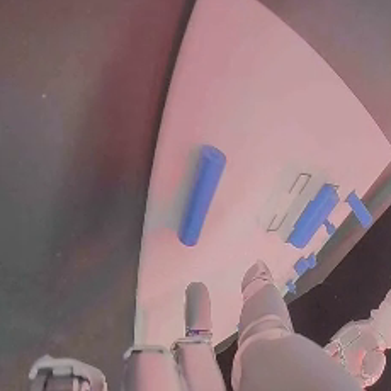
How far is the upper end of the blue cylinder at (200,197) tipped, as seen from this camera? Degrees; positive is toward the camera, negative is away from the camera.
31

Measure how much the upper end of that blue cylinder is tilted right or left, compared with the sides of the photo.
17 deg right.

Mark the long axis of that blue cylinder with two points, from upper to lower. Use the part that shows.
(215,148) and (186,245)

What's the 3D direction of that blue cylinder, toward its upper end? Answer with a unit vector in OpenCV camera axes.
(0.28, -0.82, -0.50)

